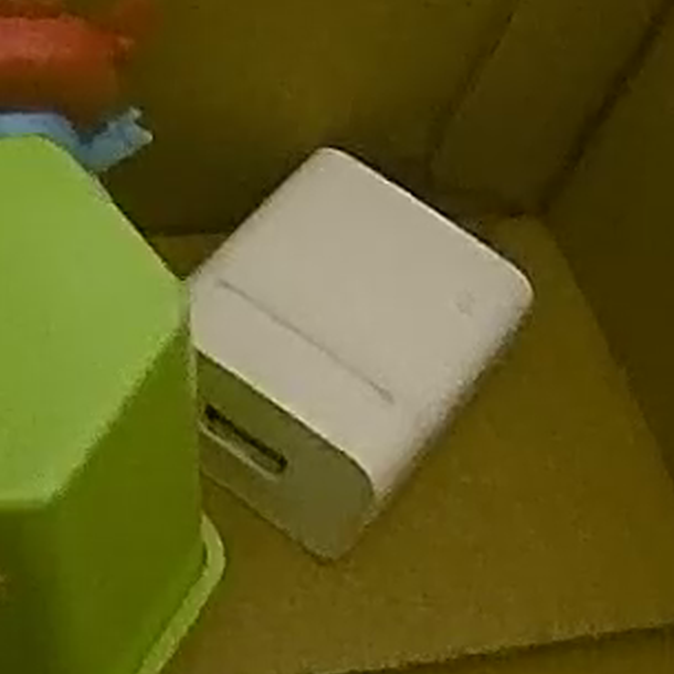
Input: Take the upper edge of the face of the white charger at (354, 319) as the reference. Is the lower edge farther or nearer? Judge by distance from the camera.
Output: Nearer
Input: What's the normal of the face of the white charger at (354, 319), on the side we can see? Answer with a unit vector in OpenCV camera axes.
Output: x=0.33, y=-0.54, z=-0.77
